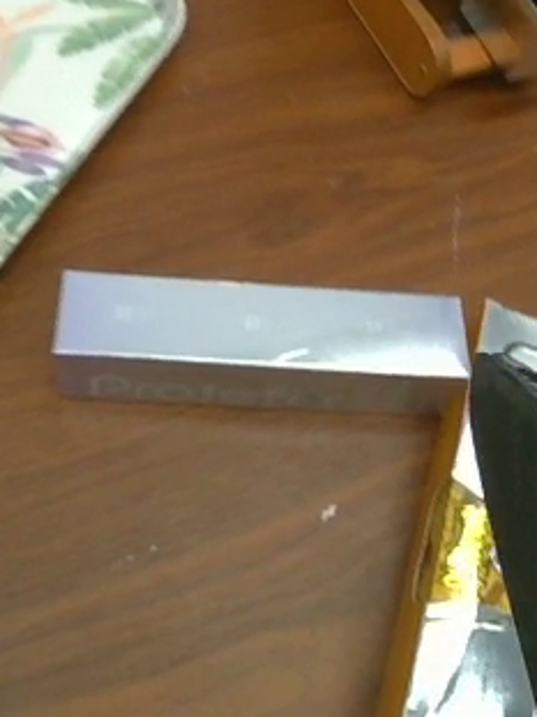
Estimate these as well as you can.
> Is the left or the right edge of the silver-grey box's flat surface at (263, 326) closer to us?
left
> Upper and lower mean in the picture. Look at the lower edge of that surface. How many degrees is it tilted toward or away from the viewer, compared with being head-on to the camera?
toward by 25°
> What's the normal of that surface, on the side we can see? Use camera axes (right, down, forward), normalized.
(0.15, -0.39, -0.91)
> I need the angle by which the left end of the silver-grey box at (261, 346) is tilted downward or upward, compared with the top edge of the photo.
up by 4°
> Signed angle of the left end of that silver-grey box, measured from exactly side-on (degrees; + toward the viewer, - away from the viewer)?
6
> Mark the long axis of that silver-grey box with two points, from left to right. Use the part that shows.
(54, 332) and (468, 359)
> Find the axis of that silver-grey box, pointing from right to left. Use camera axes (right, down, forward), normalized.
(-0.99, -0.06, -0.11)
